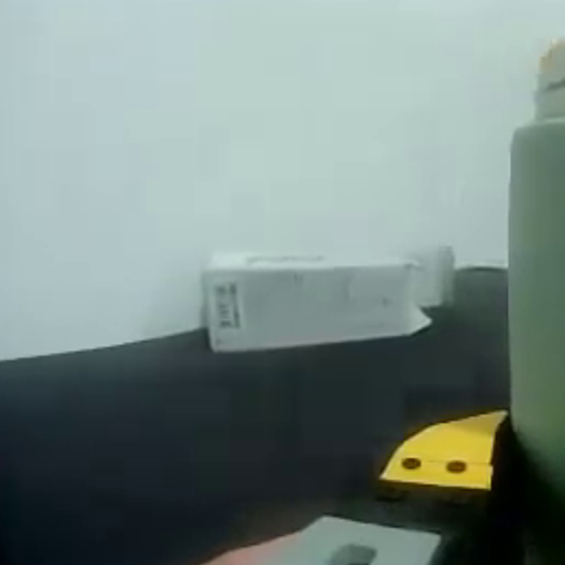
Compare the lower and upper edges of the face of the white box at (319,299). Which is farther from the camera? the lower edge
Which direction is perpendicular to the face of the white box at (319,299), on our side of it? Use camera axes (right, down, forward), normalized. [0.03, 0.27, -0.96]
